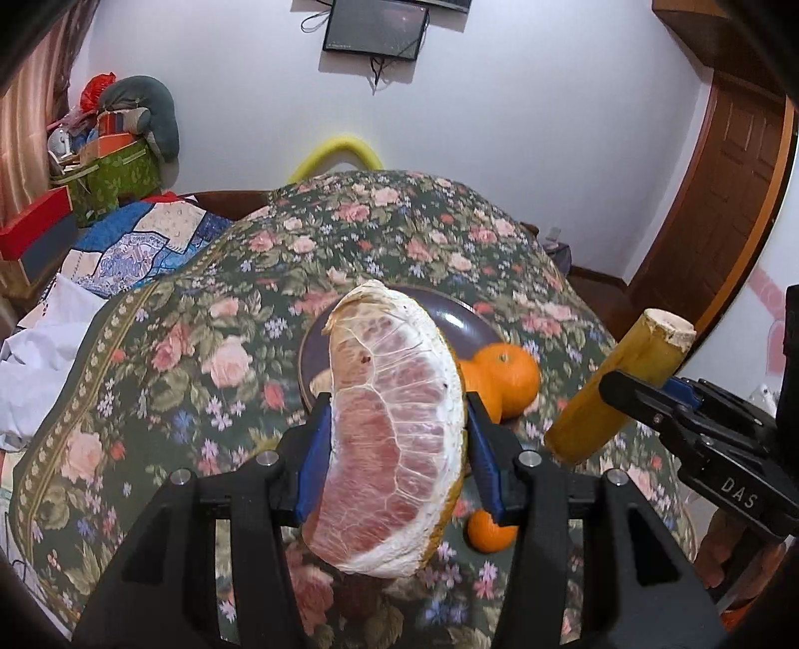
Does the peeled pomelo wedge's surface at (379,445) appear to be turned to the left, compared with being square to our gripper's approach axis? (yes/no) yes
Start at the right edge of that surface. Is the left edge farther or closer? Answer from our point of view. farther
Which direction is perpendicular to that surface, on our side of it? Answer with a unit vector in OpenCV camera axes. [-0.31, -0.34, -0.89]
